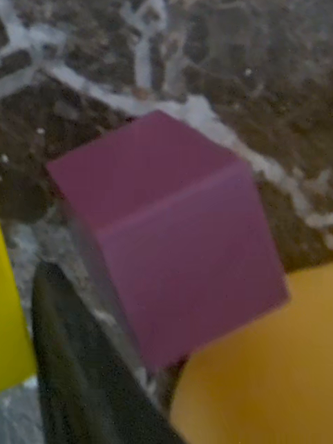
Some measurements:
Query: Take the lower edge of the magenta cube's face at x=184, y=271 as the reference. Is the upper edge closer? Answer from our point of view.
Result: yes
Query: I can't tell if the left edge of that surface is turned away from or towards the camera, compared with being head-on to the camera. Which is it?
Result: towards
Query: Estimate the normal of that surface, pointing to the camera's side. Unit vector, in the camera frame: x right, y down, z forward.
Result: [0.47, 0.43, -0.77]
